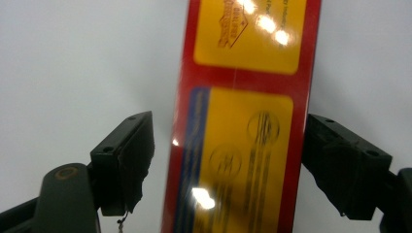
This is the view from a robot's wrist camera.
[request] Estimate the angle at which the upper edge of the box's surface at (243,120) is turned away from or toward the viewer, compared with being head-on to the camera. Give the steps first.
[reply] Normal (right, down, forward): x=-0.05, y=0.02, z=-1.00
Result: toward the viewer by 2°
